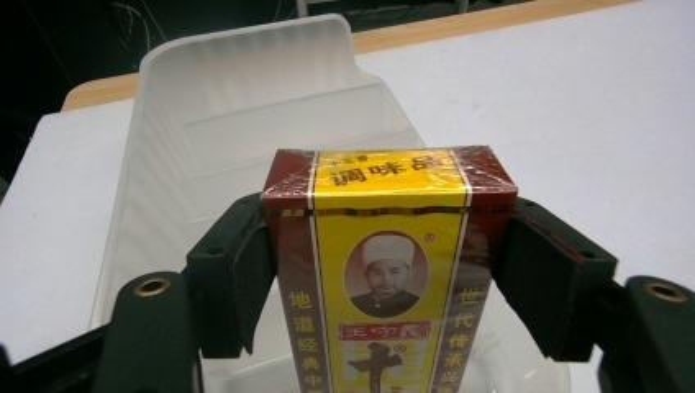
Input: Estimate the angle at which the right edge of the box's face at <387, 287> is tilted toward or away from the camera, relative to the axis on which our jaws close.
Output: 1° away from the camera.
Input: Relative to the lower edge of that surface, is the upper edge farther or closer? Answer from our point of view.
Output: Closer.
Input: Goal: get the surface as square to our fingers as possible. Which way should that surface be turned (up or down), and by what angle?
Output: Turn it 11° up.
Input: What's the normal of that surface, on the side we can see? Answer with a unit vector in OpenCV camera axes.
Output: (0.01, 0.48, -0.88)
